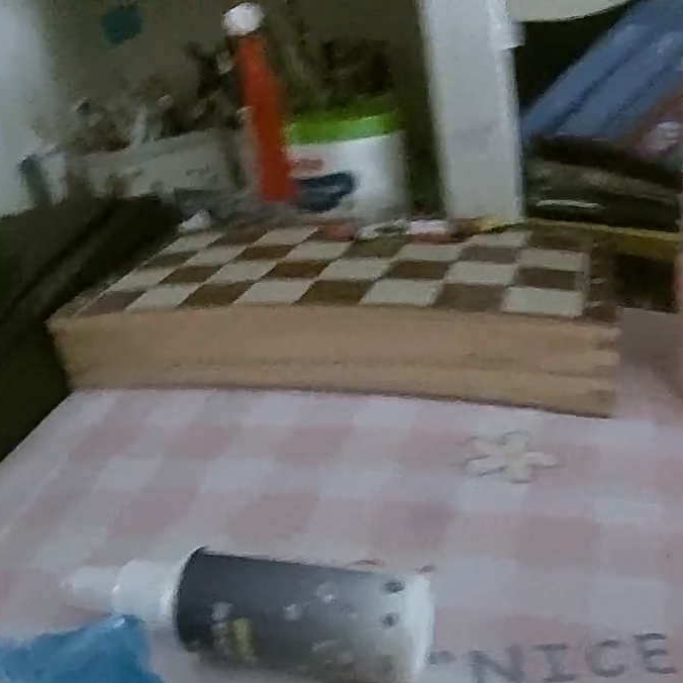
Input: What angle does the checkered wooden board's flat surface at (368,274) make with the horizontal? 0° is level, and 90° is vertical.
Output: 1°
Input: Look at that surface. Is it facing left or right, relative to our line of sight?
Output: left
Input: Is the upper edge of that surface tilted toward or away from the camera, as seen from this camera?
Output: away from the camera
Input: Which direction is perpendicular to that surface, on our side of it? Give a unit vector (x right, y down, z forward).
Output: x=-0.12, y=-0.90, z=-0.42
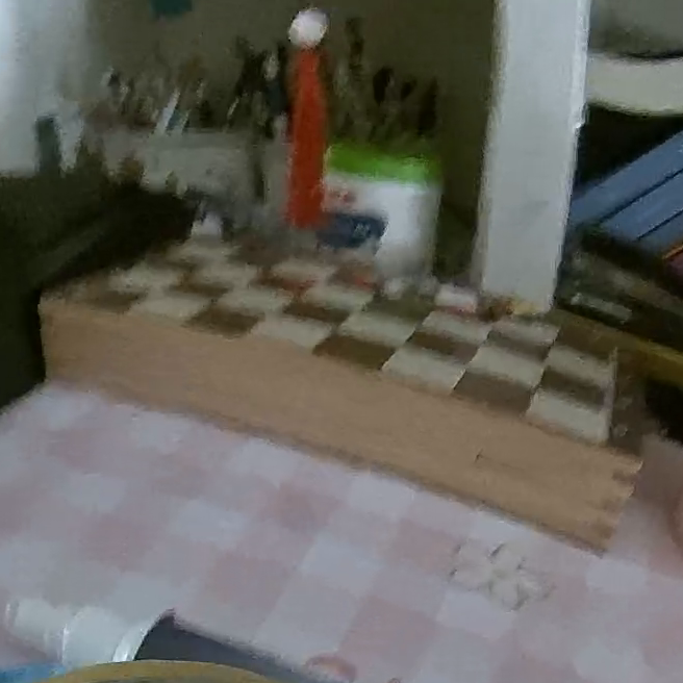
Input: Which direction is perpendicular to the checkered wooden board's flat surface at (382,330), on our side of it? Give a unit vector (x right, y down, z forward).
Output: x=0.09, y=-0.91, z=-0.39
